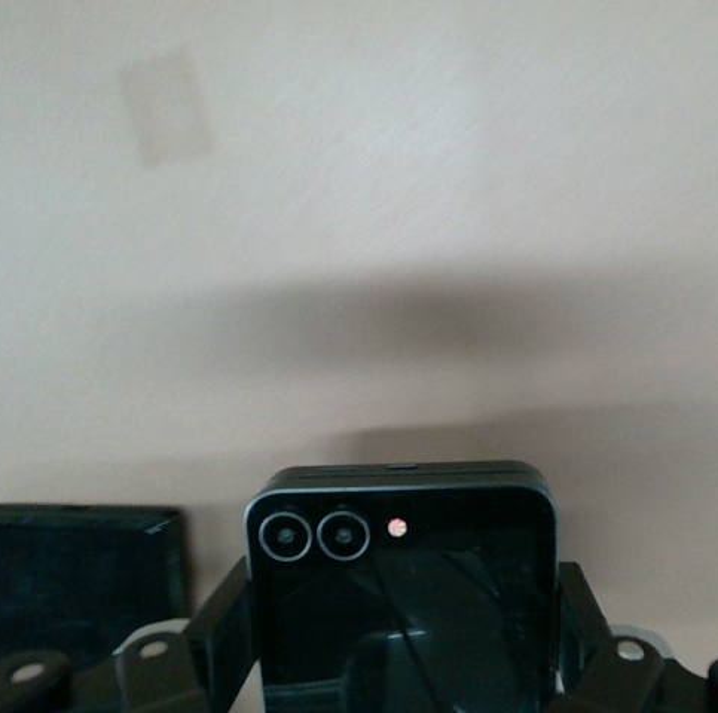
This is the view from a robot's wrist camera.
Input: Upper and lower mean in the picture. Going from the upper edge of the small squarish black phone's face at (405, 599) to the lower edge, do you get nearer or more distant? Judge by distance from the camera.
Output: More distant
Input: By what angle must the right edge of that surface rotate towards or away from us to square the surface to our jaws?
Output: 0 degrees
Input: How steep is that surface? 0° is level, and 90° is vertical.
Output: 7 degrees
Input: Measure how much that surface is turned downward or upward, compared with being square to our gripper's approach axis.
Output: 2 degrees down
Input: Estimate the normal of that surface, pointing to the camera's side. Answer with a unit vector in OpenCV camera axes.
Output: x=-0.15, y=0.11, z=-0.98
